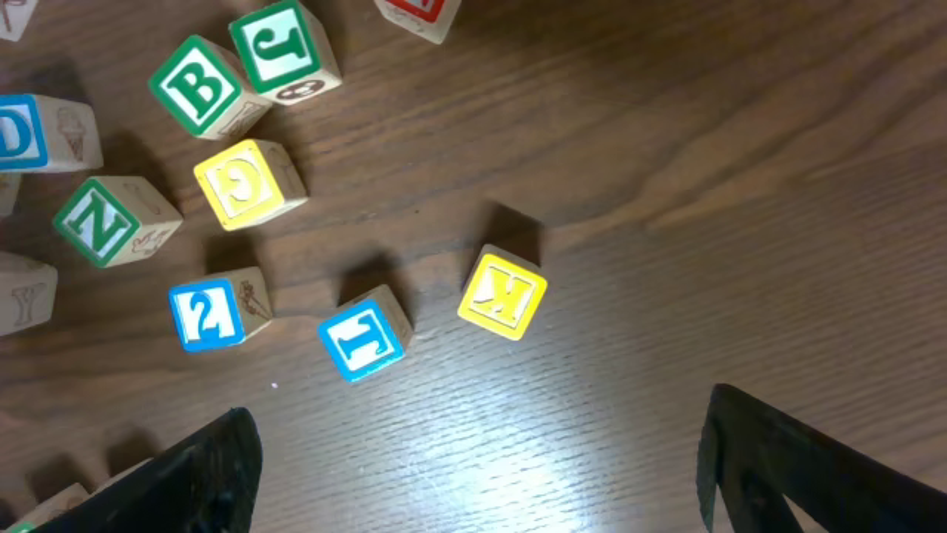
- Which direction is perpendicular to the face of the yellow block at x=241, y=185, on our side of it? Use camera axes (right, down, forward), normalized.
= x=-0.02, y=0.19, z=-0.98
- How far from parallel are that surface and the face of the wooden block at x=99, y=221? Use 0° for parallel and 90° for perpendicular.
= 1°
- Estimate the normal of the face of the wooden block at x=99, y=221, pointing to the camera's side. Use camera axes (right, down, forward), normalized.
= x=-0.02, y=0.17, z=-0.98
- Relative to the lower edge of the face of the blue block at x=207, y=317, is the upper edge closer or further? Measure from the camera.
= closer
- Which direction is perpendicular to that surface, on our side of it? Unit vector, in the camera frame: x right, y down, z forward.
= x=-0.03, y=0.17, z=-0.98
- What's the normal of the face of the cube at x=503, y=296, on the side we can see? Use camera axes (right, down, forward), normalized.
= x=-0.03, y=0.17, z=-0.98
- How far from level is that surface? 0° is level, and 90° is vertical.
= 0°
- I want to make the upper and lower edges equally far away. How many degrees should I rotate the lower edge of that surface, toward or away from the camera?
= turn it 13° toward the camera
